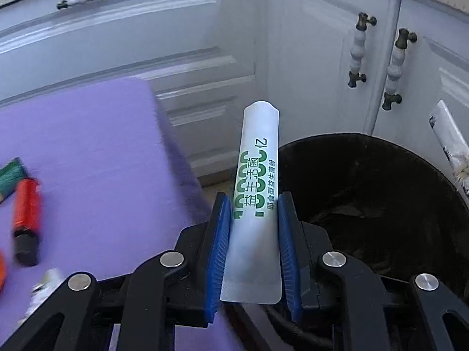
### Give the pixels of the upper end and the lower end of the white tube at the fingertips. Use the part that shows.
(263, 101) and (248, 303)

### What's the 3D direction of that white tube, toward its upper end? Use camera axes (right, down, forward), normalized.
[0.10, -0.87, 0.48]

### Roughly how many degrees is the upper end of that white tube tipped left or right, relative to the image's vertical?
right by 4 deg

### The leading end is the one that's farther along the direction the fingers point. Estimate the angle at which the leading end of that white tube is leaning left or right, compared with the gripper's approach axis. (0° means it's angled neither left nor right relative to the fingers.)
right by 5 deg

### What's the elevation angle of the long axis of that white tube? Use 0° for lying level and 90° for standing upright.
16 deg

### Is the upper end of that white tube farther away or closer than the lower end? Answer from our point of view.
farther away

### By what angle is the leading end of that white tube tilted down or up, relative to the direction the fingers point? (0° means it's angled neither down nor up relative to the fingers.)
up by 37 deg

